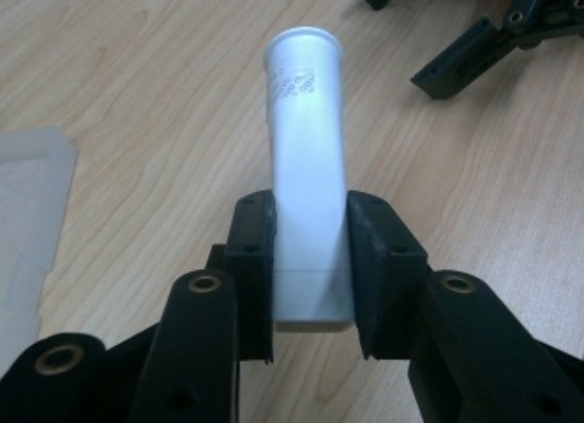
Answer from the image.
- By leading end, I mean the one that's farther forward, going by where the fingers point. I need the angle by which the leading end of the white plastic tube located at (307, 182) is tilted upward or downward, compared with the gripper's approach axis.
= Upward by 54°.
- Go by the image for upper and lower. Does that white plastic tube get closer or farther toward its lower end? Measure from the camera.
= Closer.
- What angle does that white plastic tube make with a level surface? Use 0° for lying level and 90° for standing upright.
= 9°.
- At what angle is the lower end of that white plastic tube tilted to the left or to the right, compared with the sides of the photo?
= To the right by 2°.
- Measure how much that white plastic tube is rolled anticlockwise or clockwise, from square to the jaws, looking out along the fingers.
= Anticlockwise by 1°.
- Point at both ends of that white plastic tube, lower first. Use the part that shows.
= (313, 330) and (300, 27)
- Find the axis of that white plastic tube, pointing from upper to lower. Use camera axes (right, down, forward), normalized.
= [0.03, 0.95, -0.32]
